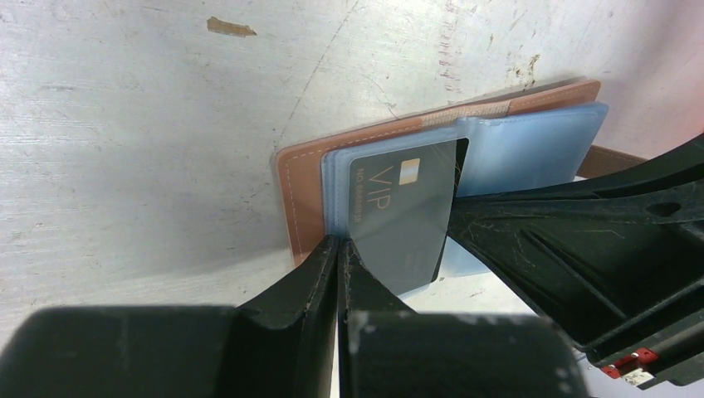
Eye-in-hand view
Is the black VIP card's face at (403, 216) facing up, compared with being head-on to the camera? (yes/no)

no

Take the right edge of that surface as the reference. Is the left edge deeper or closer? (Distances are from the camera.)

closer

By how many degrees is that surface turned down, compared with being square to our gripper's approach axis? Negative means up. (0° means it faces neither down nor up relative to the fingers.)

-16

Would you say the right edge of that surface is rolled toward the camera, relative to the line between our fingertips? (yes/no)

no

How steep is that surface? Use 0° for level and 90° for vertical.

5 deg

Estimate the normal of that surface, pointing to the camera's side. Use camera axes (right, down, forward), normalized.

x=0.39, y=0.52, z=-0.76

